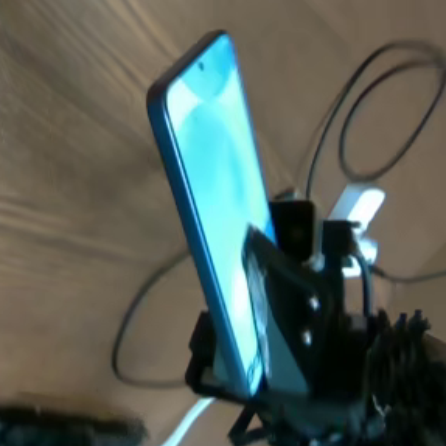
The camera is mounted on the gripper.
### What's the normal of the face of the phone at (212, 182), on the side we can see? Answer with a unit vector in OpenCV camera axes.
x=0.89, y=0.08, z=-0.46

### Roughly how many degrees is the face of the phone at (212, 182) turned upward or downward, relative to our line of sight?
5° downward

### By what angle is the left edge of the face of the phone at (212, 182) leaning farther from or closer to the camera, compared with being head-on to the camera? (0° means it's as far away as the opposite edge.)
61° closer to the camera

